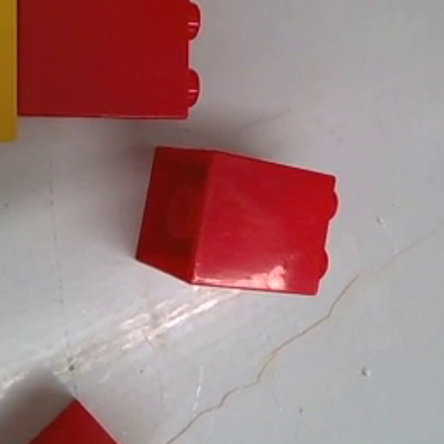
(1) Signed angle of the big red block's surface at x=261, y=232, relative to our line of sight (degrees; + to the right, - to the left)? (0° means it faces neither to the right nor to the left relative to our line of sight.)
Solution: 33
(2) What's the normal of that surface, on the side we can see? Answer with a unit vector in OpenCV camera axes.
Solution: x=0.49, y=0.13, z=-0.86
